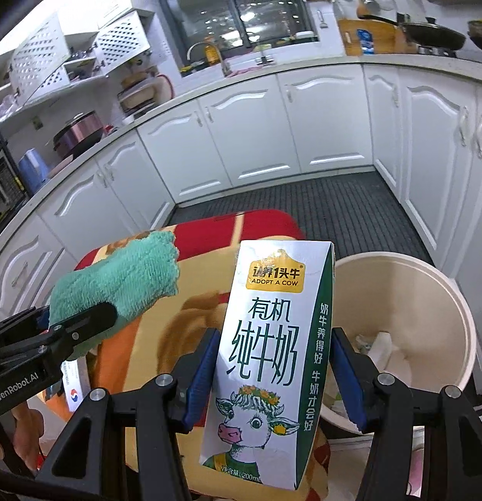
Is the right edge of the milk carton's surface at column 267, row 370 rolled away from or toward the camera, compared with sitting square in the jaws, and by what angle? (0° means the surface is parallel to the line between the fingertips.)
11 degrees toward

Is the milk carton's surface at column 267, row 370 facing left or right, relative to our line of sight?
left

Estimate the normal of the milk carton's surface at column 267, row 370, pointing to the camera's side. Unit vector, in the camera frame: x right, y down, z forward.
x=-0.29, y=-0.44, z=-0.85

